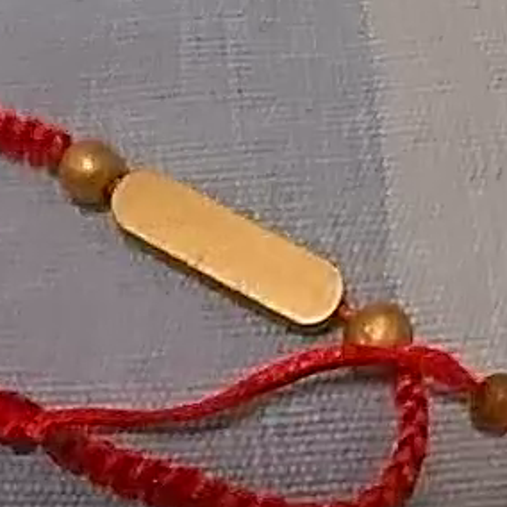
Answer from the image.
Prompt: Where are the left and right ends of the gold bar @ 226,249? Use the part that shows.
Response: 115,186 and 338,311

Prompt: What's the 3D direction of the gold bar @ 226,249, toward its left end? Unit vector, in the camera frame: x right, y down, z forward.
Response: [-0.86, -0.48, 0.18]

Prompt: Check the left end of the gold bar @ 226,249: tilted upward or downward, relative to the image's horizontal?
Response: upward

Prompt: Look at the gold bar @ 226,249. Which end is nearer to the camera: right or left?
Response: the right end

